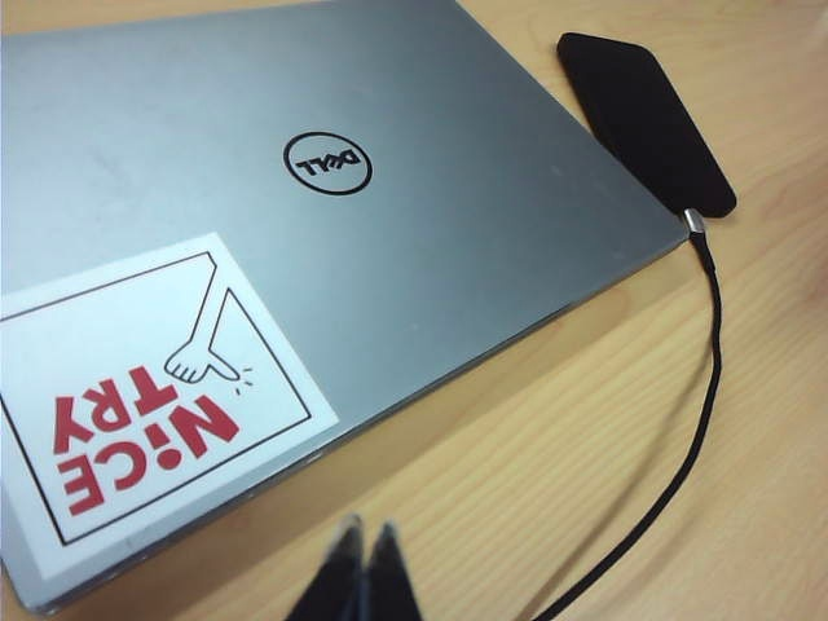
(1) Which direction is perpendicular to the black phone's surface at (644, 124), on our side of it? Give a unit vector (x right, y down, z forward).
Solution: [0.28, -0.55, -0.79]
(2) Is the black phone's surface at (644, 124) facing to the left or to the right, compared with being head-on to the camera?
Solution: right
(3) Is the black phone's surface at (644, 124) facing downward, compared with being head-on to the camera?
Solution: no
